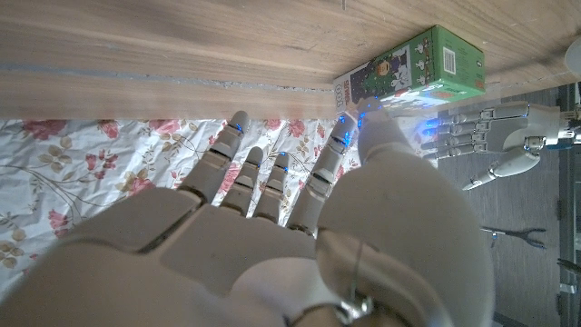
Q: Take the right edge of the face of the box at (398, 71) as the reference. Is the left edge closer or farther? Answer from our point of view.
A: Farther
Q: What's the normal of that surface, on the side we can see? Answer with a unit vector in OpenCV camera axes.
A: [-0.84, 0.11, -0.53]
